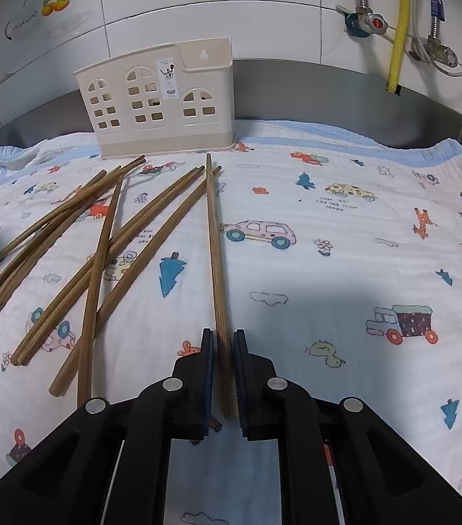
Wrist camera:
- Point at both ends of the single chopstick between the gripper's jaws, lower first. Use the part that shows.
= (230, 419) and (208, 153)
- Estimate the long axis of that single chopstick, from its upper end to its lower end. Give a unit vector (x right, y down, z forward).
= [0.10, 0.76, -0.65]
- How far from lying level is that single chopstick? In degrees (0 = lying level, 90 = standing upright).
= 0°
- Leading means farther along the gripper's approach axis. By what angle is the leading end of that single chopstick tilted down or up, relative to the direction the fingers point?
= up by 37°
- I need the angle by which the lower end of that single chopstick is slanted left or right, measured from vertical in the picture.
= right by 5°
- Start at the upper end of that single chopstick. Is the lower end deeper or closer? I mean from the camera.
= closer
